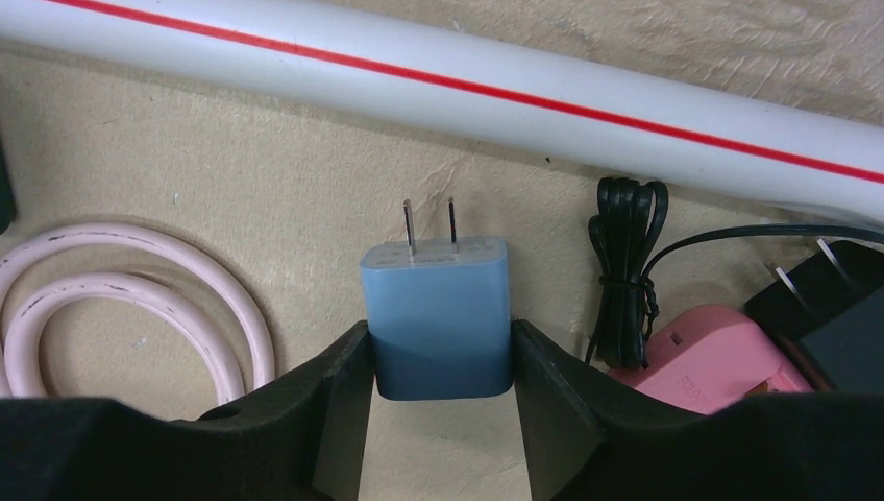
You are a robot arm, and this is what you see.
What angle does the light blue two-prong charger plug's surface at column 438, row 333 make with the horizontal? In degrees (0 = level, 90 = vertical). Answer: 2°
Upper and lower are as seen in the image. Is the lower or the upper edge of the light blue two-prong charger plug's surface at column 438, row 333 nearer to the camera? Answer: the upper edge
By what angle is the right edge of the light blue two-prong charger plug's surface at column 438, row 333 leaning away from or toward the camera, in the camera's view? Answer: toward the camera by 6°
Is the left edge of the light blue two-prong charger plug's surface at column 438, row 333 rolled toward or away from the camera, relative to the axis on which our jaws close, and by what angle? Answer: away from the camera by 4°
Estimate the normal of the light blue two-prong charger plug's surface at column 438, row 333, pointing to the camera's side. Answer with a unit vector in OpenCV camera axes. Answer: x=-0.09, y=0.28, z=-0.96
